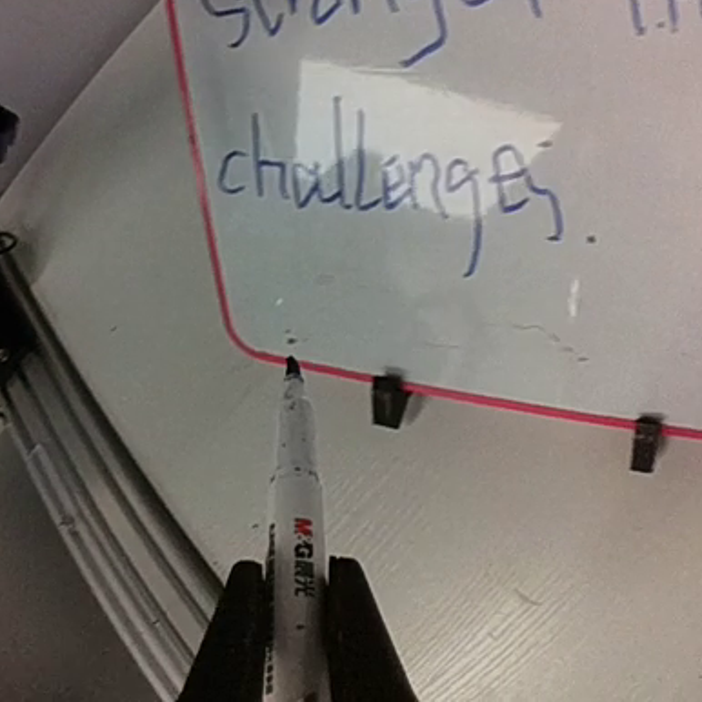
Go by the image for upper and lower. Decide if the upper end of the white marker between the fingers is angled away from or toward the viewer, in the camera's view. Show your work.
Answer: Ends: upper column 295, row 359; lower column 298, row 701
Axis, lower to upper (right, down, forward): (-0.08, -0.62, 0.78)
Result: away
